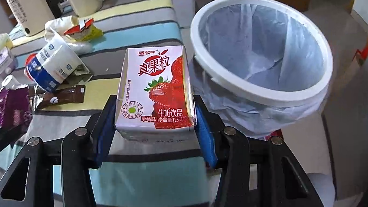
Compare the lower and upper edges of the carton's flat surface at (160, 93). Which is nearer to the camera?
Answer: lower
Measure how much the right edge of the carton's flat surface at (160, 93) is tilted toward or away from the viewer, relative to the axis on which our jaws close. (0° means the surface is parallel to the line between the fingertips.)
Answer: 7° toward
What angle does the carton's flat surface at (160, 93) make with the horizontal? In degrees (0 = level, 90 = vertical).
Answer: 6°
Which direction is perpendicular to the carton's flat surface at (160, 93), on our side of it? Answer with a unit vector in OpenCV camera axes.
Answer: [0.04, -0.41, -0.91]
